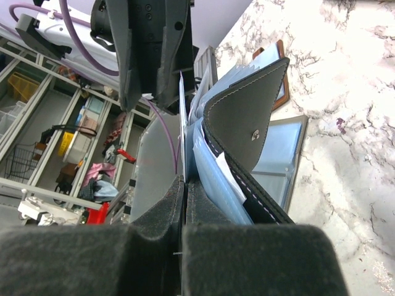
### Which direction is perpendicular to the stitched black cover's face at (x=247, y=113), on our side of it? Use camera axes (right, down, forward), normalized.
(0.70, 0.45, -0.56)

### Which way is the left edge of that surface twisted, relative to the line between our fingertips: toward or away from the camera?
Toward.

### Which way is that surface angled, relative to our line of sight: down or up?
Down.

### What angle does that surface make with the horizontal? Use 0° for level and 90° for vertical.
60°.

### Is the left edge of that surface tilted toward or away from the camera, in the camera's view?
Toward.

